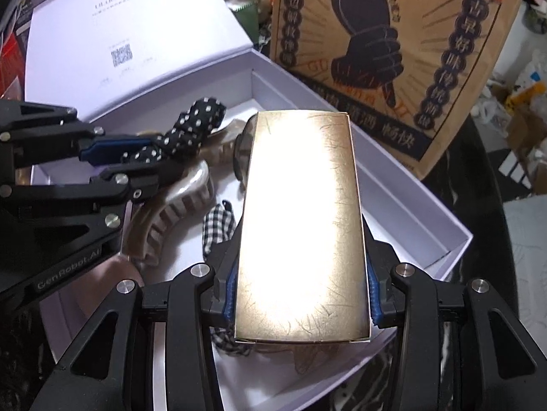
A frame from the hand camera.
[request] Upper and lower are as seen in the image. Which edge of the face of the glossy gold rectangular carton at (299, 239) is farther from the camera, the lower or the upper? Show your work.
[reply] Normal (right, down, forward): [-0.08, -0.41, -0.91]
Result: The upper edge
